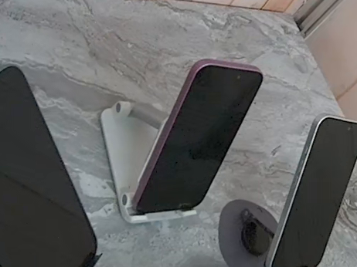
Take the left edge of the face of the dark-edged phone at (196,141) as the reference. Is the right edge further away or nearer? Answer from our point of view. Further away.
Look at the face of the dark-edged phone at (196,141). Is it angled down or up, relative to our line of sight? Down.
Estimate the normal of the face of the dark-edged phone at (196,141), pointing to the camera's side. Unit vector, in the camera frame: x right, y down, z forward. x=0.44, y=0.62, z=-0.65
